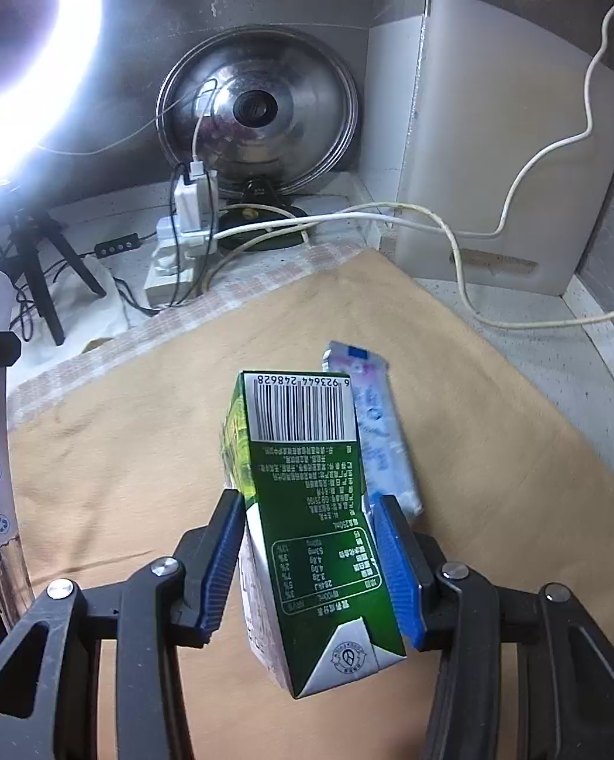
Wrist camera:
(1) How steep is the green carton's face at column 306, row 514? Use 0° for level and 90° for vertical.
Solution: 23°
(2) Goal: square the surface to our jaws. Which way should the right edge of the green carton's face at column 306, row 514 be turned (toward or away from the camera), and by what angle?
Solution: Turn it 22° toward the camera
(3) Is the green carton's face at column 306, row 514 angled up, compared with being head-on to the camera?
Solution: Yes
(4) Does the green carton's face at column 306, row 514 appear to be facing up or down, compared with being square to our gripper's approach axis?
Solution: Up
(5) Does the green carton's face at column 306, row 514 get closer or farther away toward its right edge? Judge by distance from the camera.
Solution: Farther away
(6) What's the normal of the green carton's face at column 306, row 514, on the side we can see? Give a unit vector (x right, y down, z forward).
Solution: (0.39, -0.46, -0.80)
